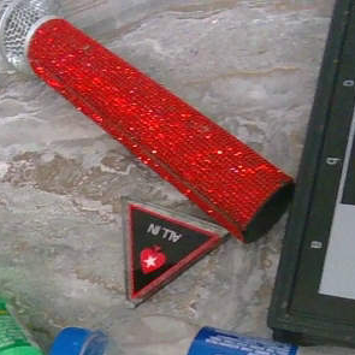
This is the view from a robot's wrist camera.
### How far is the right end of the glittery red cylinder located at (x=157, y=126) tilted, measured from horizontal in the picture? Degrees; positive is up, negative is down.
-37

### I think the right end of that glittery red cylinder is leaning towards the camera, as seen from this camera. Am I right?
yep

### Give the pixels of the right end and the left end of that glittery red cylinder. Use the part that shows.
(x=270, y=212) and (x=34, y=33)

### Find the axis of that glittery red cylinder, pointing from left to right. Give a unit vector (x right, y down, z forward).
[0.69, 0.55, -0.46]

